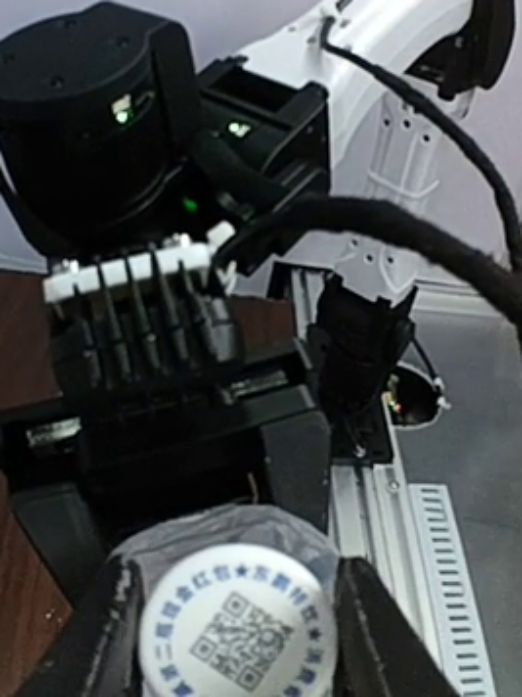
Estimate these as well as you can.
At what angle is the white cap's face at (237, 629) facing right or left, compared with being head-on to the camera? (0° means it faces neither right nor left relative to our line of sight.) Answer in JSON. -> {"direction": "right", "degrees": 4}
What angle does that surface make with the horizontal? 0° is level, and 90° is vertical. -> 25 degrees
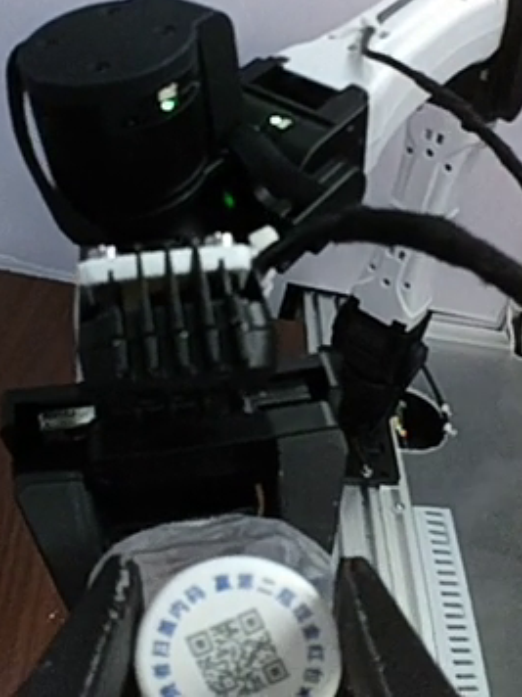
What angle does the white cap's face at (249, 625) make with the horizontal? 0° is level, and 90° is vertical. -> 34 degrees
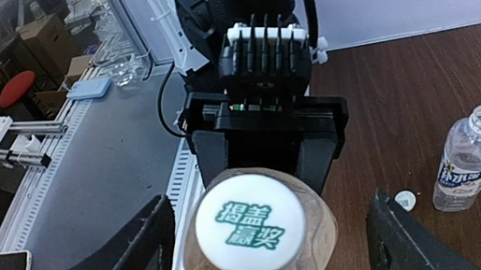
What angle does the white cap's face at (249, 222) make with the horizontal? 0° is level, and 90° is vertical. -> 16 degrees
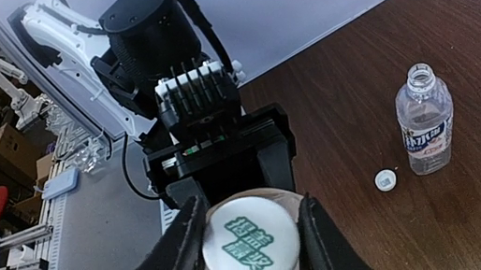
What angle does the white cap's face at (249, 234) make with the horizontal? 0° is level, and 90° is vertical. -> 20 degrees
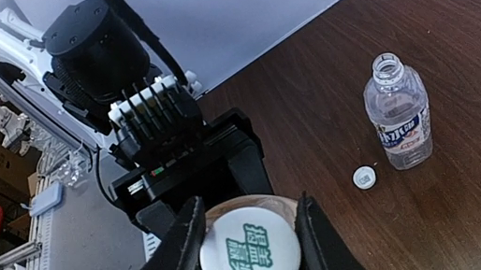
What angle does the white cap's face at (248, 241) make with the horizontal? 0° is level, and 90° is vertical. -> 30 degrees
